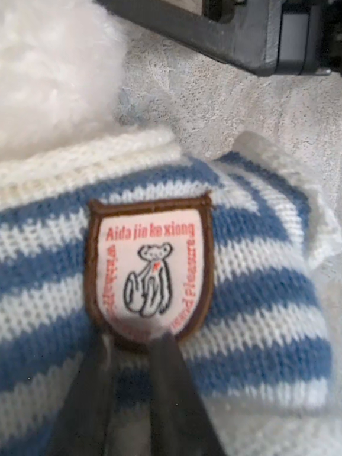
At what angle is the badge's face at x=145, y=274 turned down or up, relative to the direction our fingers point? Up by 42 degrees
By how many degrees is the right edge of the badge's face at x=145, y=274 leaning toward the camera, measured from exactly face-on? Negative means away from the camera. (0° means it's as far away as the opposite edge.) -5
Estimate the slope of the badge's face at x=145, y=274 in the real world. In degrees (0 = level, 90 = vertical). 22 degrees
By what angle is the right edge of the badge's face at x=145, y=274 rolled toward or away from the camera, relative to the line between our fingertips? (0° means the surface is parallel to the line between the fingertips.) Away from the camera by 3 degrees
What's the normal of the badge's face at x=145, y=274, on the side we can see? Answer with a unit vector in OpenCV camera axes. (0.15, -0.04, -0.99)
